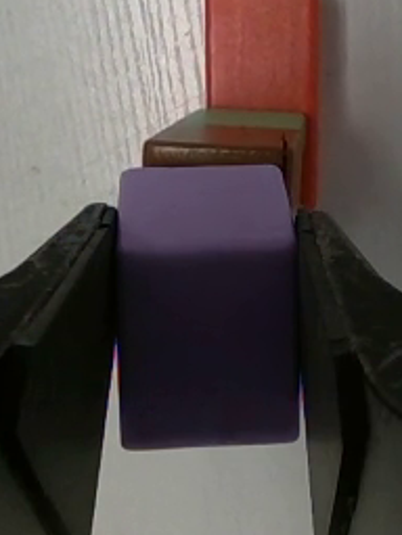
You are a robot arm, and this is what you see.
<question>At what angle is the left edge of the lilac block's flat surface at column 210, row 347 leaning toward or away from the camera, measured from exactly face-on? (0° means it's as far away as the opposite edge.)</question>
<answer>toward by 3 degrees</answer>
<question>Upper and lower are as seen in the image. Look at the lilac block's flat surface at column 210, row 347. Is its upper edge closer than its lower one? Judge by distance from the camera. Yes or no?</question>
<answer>yes</answer>
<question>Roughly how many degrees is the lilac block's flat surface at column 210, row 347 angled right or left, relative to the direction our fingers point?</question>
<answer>right by 7 degrees</answer>
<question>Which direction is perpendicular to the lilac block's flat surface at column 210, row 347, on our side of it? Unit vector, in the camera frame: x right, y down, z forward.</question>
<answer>(0.03, 0.34, -0.94)</answer>
